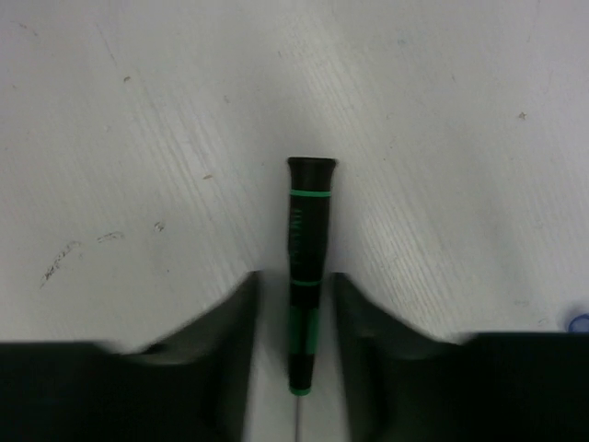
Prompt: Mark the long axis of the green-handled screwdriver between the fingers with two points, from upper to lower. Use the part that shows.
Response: (312, 157) and (300, 395)

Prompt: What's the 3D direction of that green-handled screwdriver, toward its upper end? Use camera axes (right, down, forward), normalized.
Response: (0.04, -0.98, -0.18)

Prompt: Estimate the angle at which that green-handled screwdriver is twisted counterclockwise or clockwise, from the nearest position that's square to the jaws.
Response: 4 degrees clockwise

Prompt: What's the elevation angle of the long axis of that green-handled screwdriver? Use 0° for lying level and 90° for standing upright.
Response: 3 degrees

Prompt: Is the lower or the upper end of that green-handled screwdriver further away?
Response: lower

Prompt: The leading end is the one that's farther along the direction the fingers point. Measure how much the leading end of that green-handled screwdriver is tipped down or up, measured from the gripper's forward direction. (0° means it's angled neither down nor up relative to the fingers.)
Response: 52 degrees up

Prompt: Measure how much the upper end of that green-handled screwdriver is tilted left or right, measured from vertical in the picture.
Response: 3 degrees right

